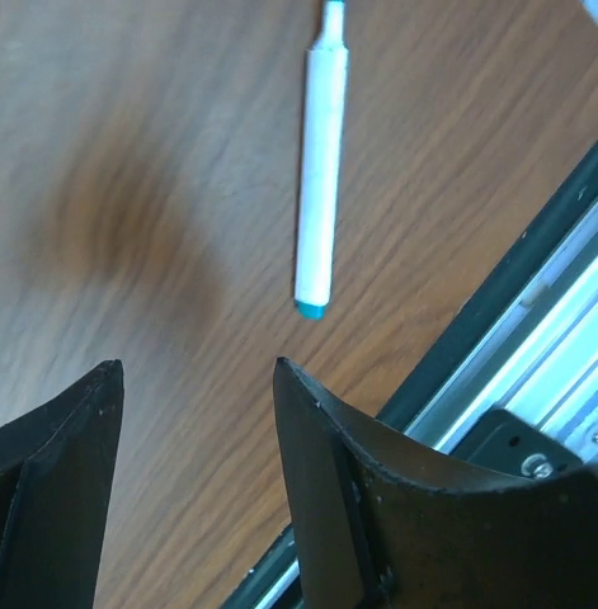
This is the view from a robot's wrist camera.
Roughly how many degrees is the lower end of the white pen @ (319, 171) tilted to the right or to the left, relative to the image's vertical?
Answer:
left by 4°
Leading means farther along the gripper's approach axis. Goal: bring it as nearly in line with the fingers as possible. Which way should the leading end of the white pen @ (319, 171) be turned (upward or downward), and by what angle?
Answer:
turn it down by 61°
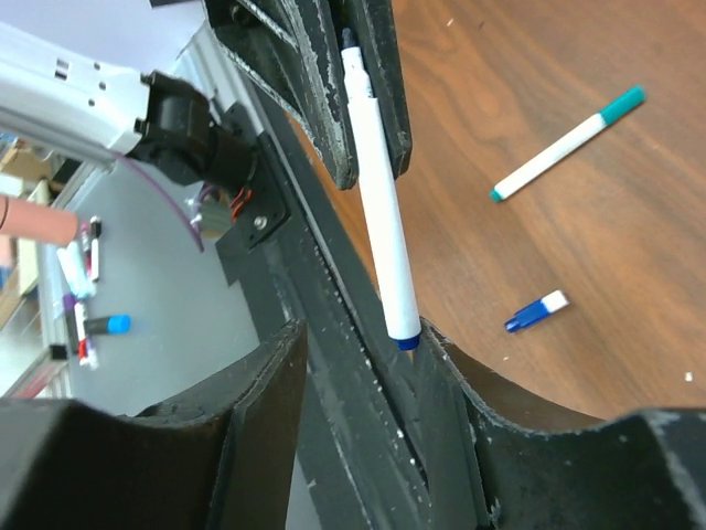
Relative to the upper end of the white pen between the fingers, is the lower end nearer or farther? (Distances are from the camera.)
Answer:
farther
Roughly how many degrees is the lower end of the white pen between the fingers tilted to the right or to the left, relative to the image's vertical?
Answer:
right by 10°
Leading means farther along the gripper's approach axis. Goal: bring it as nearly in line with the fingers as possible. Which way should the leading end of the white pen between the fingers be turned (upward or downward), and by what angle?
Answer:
turn it down by 57°
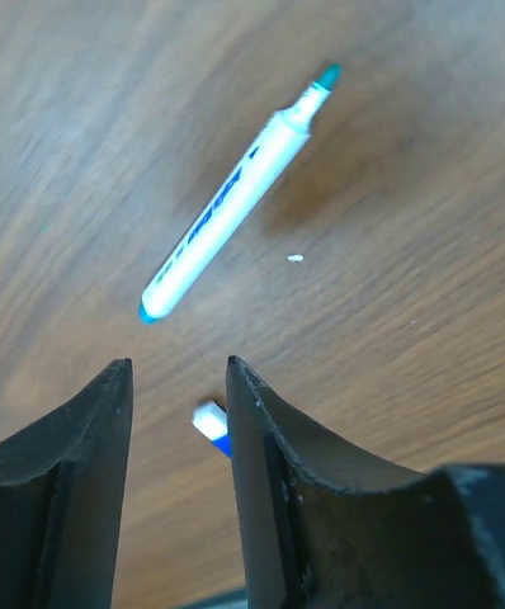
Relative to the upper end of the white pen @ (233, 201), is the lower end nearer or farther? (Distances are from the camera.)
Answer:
farther
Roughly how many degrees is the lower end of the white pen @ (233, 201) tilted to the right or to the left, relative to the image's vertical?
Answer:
left by 38°
